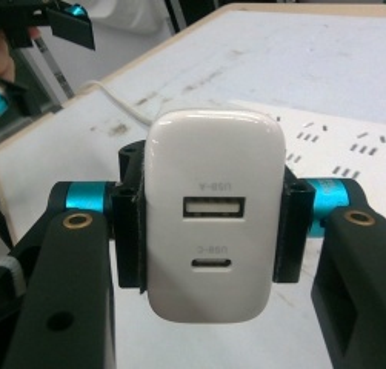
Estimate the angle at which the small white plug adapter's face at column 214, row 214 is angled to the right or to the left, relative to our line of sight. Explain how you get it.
Normal (right, down, forward): [0.03, 0.25, -0.97]
Result: To the right by 5°.
